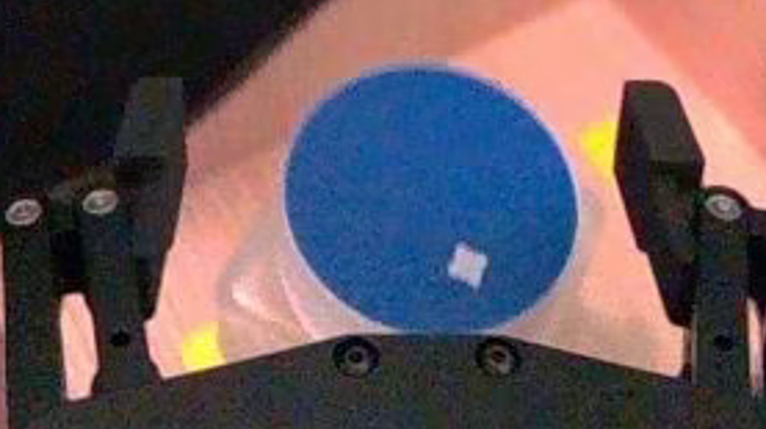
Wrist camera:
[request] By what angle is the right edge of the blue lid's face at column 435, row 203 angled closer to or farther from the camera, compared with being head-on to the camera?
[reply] 7° farther
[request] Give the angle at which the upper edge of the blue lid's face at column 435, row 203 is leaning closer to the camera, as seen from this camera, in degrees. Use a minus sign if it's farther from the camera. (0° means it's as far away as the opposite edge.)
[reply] -32
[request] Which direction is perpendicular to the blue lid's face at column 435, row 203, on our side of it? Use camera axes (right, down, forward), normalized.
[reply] x=0.07, y=-0.52, z=-0.85
